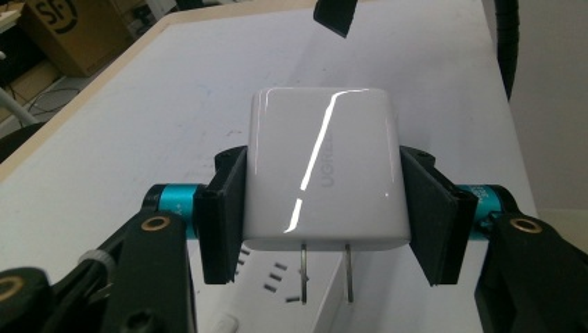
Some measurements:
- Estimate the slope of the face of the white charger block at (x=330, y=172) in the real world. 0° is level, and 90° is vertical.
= 20 degrees
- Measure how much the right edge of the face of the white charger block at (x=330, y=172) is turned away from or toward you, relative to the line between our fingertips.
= 3 degrees toward
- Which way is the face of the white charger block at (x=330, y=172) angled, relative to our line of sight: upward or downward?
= up
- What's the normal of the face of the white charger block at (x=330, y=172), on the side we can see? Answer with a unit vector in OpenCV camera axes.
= x=-0.05, y=-0.40, z=-0.91
